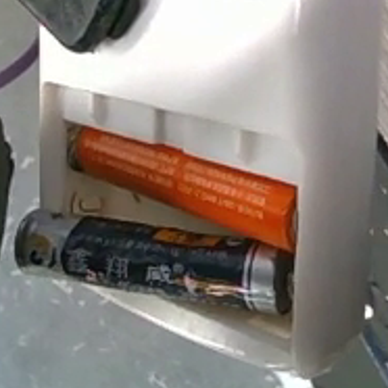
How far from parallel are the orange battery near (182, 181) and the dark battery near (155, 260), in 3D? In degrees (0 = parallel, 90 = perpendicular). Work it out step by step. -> Ends: right (301, 222); left (64, 140)
Axis, left to right (right, down, forward): [0.72, 0.25, -0.65]
Other ends: right (294, 284); left (16, 236)
Other axis, left to right: [0.81, 0.09, -0.58]
Result: 11°
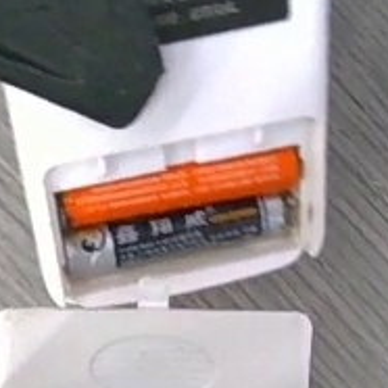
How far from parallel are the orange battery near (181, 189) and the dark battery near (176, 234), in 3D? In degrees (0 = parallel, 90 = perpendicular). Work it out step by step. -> Ends: left (64, 211); right (299, 166)
Axis, right to left (right, down, forward): [-0.96, 0.18, -0.21]
Other ends: right (288, 209); left (64, 258)
Other axis, left to right: [0.97, -0.20, 0.17]
Result: 3°
